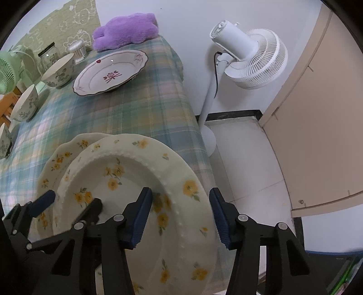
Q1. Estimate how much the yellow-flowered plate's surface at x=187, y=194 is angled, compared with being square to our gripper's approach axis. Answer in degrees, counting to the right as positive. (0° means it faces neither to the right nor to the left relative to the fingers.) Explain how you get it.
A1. Normal (right, down, forward): (-0.17, -0.44, -0.88)
Fingers: (-0.01, -0.20, 0.98)
Result: -13

